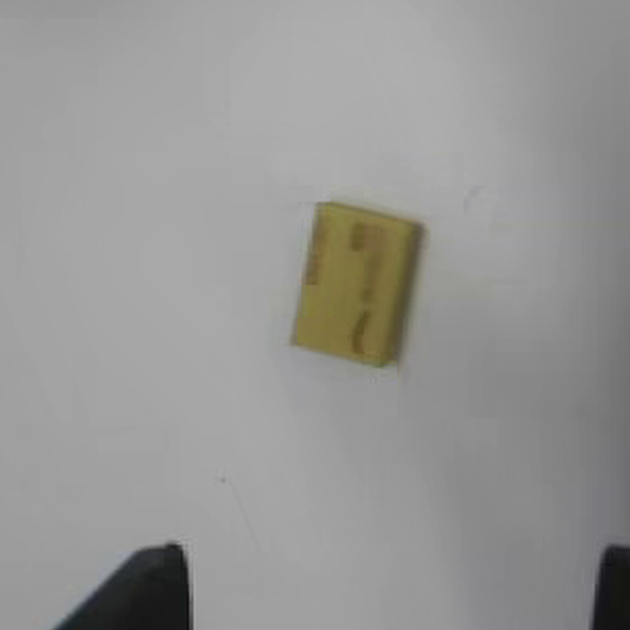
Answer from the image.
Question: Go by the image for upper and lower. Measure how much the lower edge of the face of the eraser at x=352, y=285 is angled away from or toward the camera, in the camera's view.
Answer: 4° away.

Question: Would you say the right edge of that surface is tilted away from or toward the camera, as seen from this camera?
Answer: Toward.

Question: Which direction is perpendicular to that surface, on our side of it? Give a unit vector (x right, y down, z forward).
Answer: (-0.28, 0.09, -0.95)

